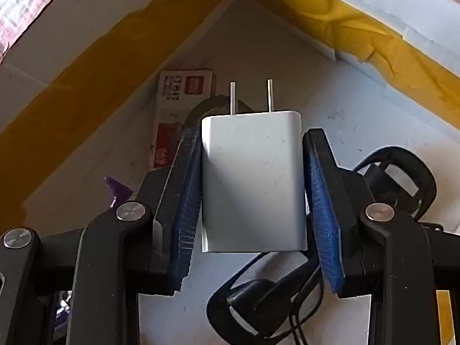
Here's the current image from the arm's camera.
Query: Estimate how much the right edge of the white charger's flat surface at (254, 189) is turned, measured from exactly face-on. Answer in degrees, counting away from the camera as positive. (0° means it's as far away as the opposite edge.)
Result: -8
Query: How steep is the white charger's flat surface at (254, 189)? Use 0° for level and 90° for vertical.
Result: 6°
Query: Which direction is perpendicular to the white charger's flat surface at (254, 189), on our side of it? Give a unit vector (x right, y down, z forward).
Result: (-0.20, -0.03, -0.98)
